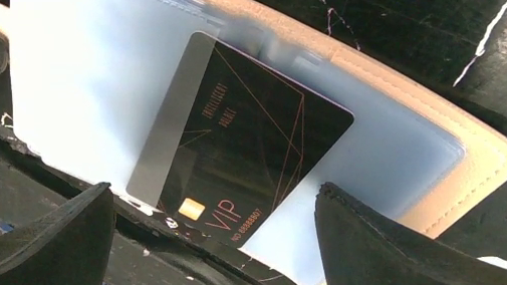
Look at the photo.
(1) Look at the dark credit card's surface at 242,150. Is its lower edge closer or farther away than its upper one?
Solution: Farther away.
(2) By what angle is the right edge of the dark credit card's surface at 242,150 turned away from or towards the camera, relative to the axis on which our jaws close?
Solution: 21° towards the camera.
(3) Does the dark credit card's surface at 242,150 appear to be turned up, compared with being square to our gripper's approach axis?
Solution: Yes.
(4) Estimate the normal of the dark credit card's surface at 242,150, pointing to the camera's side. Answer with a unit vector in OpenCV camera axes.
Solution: x=-0.28, y=0.59, z=-0.76
